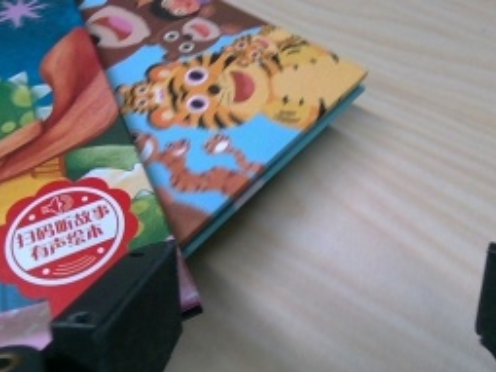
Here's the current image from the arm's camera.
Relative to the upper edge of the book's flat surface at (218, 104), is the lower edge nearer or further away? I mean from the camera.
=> Nearer
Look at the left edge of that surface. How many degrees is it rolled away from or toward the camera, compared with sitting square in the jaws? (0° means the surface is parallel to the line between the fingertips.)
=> 0°
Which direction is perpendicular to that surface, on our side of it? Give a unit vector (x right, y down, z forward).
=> (-0.06, -0.62, -0.79)
